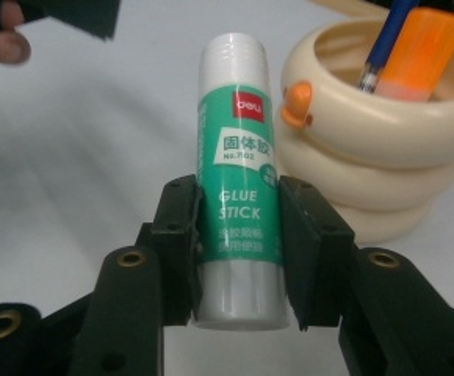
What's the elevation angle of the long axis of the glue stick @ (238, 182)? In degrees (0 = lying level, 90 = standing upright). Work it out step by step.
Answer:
Ends: lower (243, 329); upper (232, 33)
Axis, upper to lower (right, down, forward): x=0.02, y=0.90, z=-0.44
Up: x=0.02, y=-0.64, z=-0.77
Result: 14 deg
